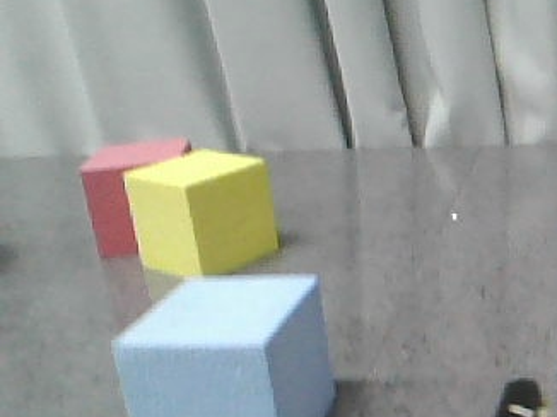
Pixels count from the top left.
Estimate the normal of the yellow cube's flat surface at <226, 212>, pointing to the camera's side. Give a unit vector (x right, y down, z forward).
(0.67, 0.14, -0.73)
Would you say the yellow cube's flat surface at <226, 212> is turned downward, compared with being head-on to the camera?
yes
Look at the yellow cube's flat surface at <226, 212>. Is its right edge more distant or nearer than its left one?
more distant
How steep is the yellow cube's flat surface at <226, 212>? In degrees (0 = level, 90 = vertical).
89 degrees
